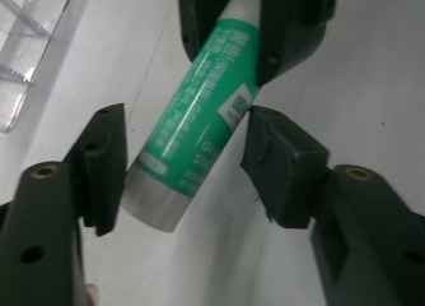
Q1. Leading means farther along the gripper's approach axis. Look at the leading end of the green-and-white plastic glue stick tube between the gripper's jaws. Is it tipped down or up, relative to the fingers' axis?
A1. Up.

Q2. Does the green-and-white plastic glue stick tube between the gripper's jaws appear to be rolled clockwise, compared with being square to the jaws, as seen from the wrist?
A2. Yes.

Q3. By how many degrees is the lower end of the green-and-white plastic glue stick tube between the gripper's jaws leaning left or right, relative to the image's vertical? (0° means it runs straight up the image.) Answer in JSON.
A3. {"direction": "left", "degrees": 28}

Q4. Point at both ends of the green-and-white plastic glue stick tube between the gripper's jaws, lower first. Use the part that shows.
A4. column 143, row 222 and column 259, row 1

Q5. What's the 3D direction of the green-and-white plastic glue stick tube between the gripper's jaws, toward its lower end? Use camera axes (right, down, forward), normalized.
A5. x=-0.46, y=0.89, z=-0.06

